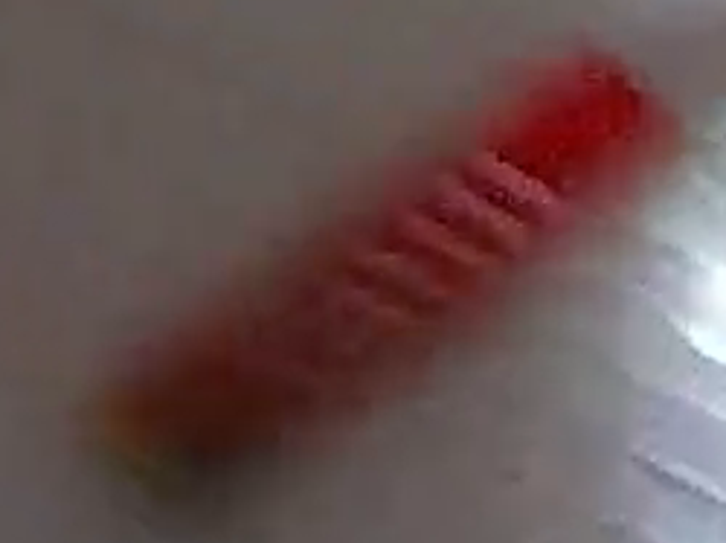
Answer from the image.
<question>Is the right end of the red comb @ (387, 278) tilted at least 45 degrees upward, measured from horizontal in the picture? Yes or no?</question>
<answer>No</answer>
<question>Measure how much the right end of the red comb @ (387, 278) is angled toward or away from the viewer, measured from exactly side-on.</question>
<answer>Away from the viewer by 23 degrees</answer>
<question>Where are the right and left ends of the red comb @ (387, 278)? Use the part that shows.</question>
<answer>(646, 73) and (116, 466)</answer>
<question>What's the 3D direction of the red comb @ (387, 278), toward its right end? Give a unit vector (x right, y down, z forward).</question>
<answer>x=0.74, y=-0.56, z=0.37</answer>
